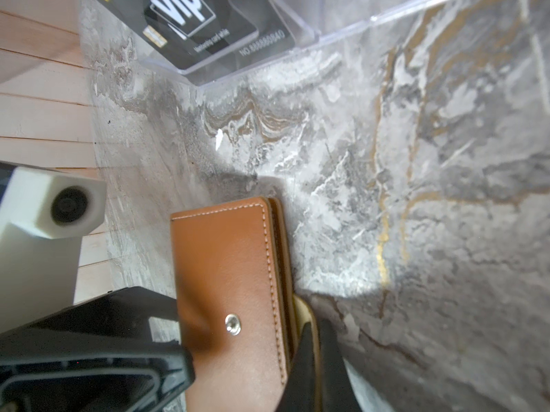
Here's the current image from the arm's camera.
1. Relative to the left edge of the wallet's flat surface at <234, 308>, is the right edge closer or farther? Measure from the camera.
closer
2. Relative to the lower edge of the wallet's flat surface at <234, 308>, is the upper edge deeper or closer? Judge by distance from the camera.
closer
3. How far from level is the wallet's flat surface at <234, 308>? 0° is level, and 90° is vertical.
13°
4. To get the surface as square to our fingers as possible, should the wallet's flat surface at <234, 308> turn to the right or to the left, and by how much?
turn it 29° to the right
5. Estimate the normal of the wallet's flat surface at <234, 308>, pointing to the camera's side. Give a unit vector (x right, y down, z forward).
x=-0.60, y=0.09, z=-0.79
